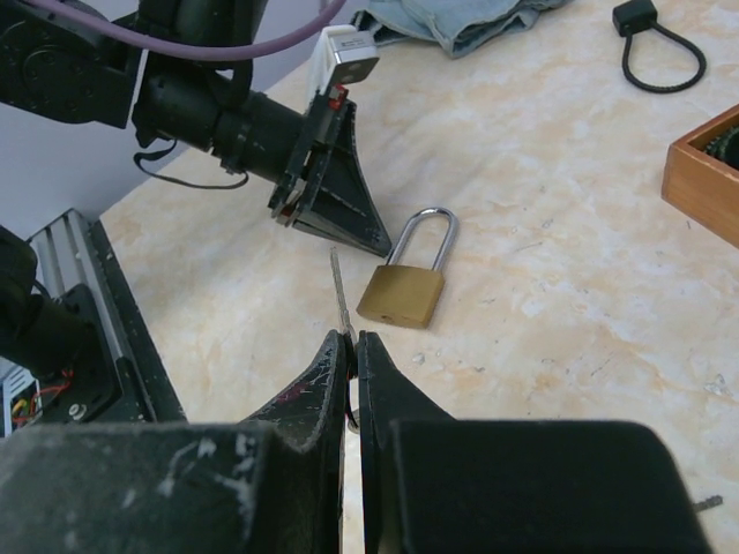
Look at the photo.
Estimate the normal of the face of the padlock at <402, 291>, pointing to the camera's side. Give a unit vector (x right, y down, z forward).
(-0.34, -0.60, -0.72)
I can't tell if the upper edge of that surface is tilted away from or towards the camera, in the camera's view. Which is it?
Away.
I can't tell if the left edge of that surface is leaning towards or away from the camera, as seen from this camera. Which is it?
Away.
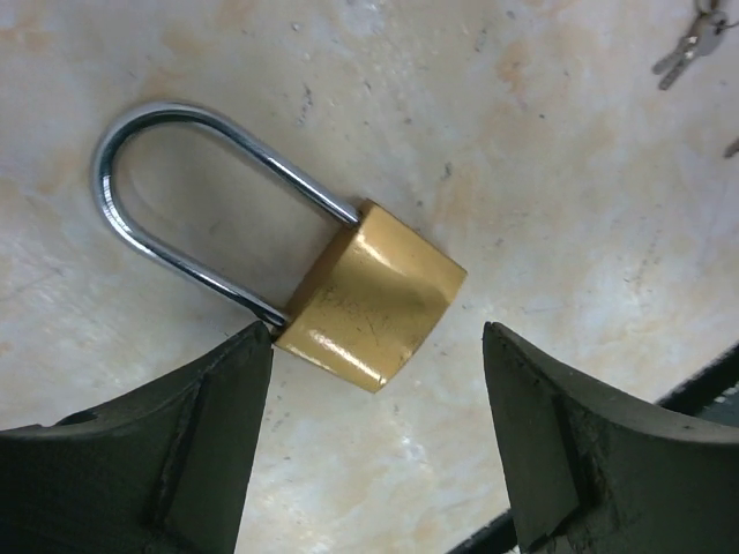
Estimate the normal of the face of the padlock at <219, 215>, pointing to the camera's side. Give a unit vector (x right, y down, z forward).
(0.32, 0.37, -0.87)
